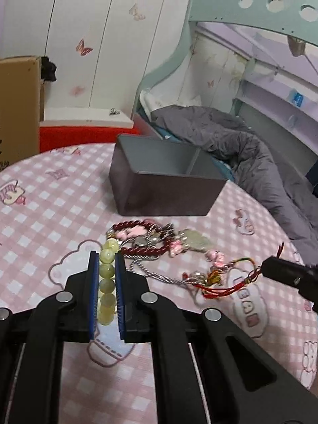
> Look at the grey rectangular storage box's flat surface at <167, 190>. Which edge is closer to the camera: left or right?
Left.
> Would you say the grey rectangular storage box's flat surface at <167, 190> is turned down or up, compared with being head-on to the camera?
Down.
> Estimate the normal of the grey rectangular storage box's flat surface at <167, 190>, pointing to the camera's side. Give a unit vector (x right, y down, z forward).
(0.31, 0.72, -0.63)
